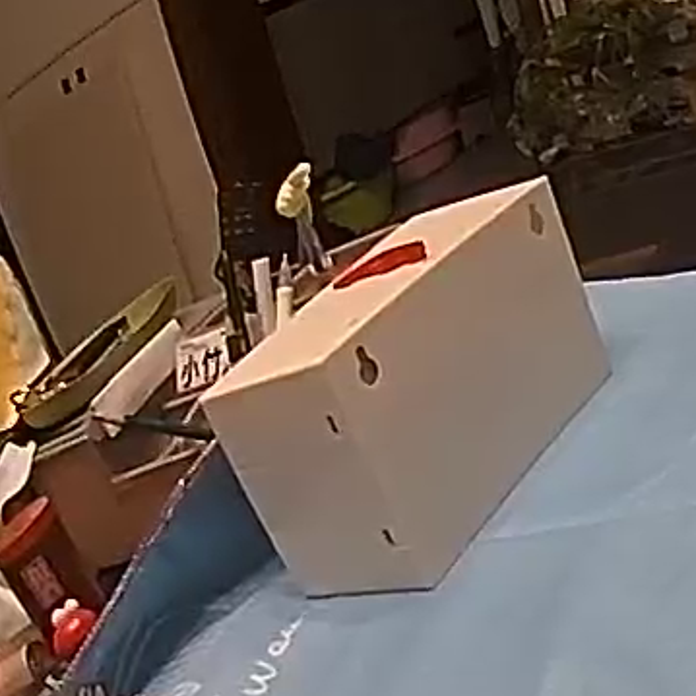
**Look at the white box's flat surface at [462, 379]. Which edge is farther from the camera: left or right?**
Right

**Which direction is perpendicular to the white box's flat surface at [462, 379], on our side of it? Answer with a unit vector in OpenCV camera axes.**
(0.65, -0.13, -0.75)

